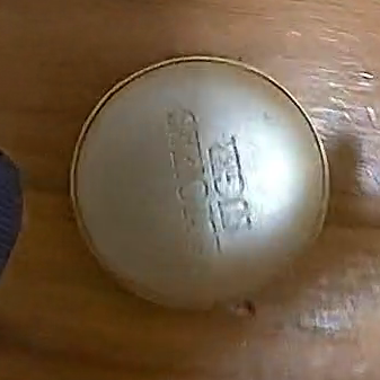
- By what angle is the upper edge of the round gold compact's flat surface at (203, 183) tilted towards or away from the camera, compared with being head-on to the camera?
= towards the camera by 6°
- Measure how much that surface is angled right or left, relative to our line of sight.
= right by 5°
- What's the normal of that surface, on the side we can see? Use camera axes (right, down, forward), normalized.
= (0.07, 0.12, -0.99)
